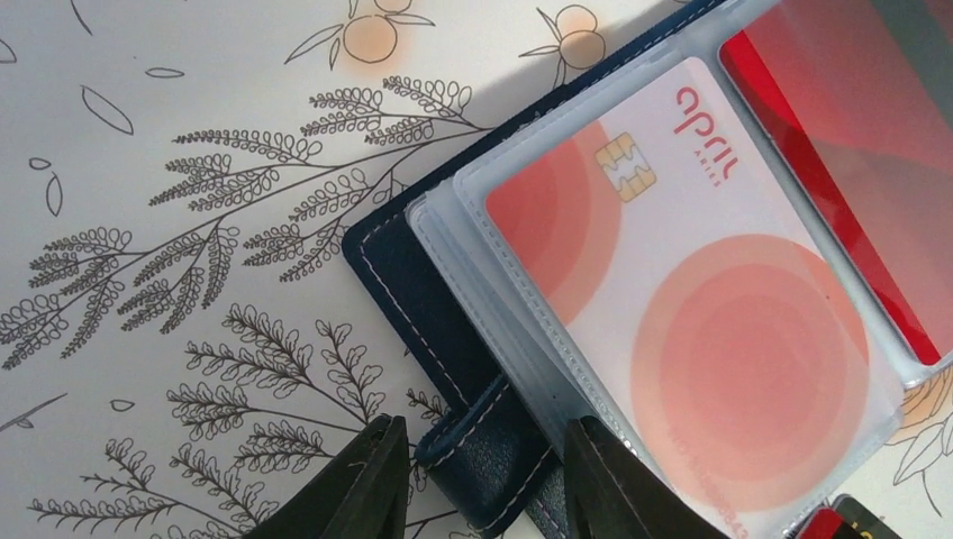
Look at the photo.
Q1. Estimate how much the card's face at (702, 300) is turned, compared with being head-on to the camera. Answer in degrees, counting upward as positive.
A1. 0

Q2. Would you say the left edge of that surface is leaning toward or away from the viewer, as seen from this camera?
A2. Toward

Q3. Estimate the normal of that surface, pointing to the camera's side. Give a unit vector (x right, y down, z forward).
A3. (0.20, -0.05, -0.98)

